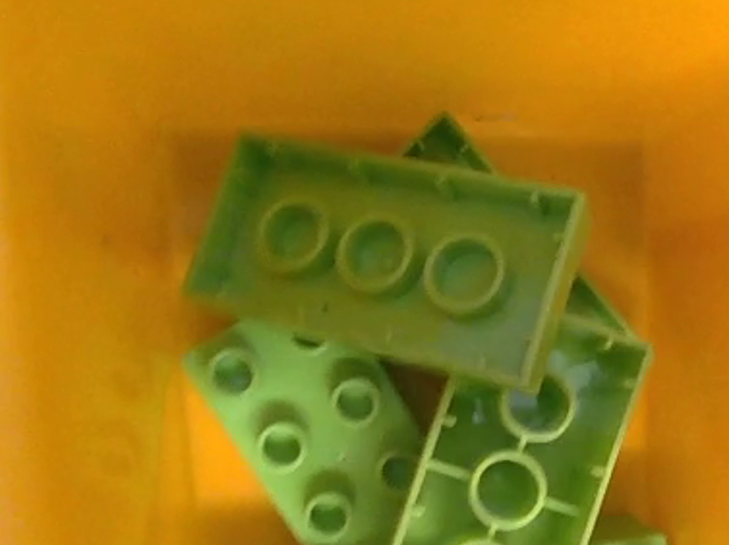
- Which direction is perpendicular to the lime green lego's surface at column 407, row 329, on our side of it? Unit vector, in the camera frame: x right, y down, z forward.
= x=-0.33, y=-0.33, z=-0.88
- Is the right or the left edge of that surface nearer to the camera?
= right
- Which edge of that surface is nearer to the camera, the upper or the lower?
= lower
